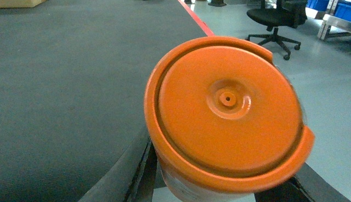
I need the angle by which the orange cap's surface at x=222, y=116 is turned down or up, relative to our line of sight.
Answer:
up by 1°
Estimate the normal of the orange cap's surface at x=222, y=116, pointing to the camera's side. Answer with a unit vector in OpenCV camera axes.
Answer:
(-0.01, -0.08, -1.00)
